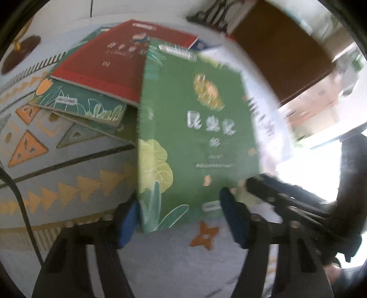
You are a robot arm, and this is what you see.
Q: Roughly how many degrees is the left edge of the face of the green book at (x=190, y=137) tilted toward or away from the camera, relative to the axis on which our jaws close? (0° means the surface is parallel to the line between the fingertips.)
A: toward the camera by 24 deg
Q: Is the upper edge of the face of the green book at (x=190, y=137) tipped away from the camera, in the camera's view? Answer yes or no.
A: yes
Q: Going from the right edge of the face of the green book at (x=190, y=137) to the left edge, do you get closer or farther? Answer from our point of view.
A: closer
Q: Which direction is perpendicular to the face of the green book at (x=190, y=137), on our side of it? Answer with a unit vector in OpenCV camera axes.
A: (0.43, -0.20, -0.88)
